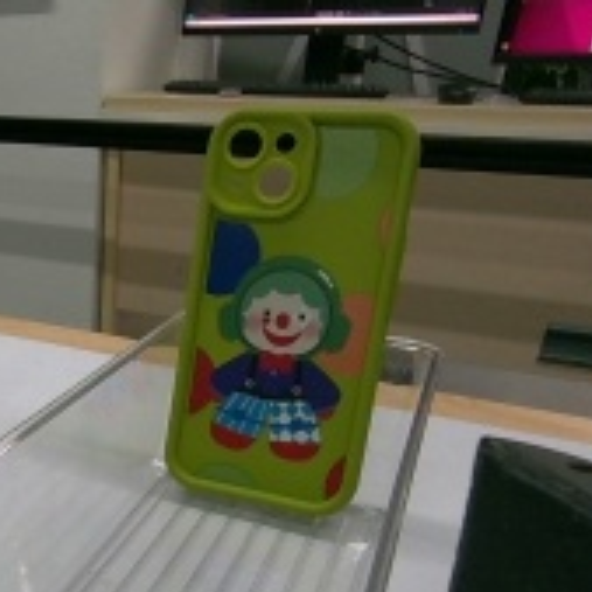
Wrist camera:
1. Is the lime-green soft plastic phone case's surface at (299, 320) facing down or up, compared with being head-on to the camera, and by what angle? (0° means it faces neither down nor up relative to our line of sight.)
up by 1 degree
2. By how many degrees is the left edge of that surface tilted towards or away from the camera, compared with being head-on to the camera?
away from the camera by 7 degrees
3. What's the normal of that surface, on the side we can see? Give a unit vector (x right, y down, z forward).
[-0.13, -0.04, -0.99]
